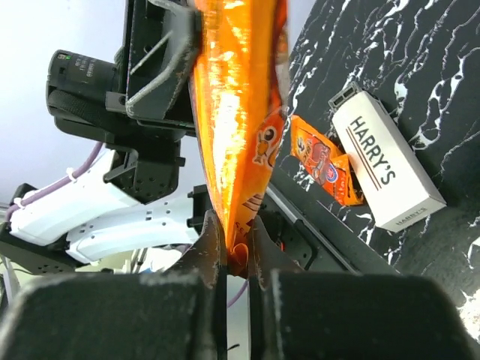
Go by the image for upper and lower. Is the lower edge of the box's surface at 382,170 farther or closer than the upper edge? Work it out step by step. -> Normal (right, down, forward): [-0.84, -0.25, -0.49]
Result: closer
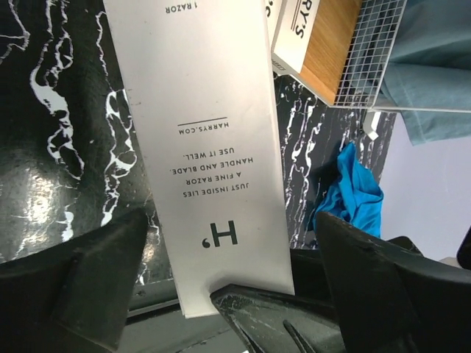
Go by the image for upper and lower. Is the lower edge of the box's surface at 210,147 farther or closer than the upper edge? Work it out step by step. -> Normal (right, down, forward): [0.03, 0.33, -0.94]
Result: farther
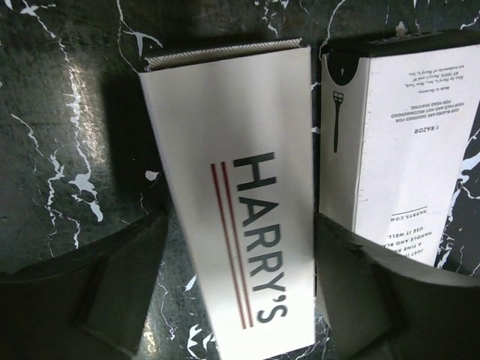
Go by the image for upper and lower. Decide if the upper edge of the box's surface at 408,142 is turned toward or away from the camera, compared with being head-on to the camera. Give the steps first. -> Normal (right, down, forward): [0.20, 0.41, -0.89]
Result: toward
